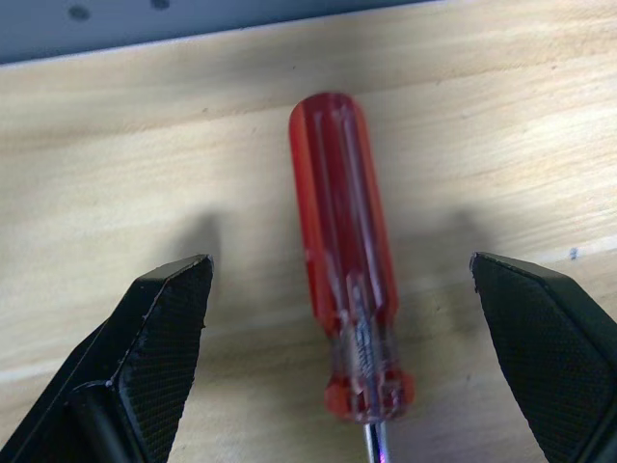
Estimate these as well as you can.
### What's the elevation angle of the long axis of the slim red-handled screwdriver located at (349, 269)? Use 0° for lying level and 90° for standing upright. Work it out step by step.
Ends: upper (320, 93); lower (380, 462)
Axis, lower to upper (right, down, forward): [-0.14, -0.96, 0.23]
Up: [0.02, -0.25, -0.97]
Result: 1°

